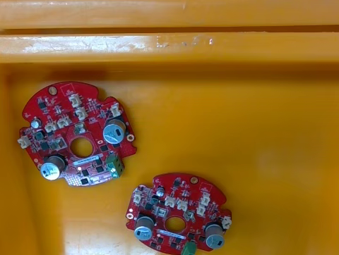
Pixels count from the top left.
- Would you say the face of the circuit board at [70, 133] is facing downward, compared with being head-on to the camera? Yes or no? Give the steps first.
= Normal (right, down, forward): [0.04, 0.33, -0.94]
Result: yes
